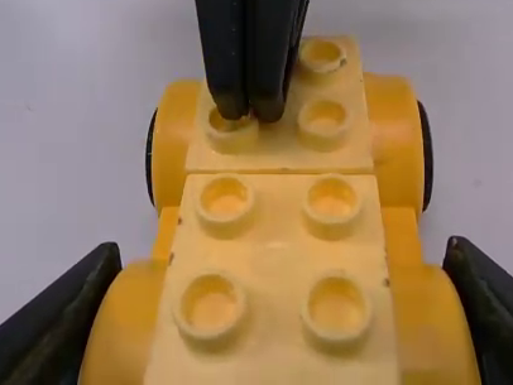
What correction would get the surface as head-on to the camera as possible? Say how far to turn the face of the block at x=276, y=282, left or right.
Turn it right by 3 deg

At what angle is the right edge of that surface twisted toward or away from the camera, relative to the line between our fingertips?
Toward by 2 deg

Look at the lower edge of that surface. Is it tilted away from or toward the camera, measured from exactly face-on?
Toward

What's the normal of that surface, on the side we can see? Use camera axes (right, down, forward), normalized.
(-0.08, -0.55, -0.83)

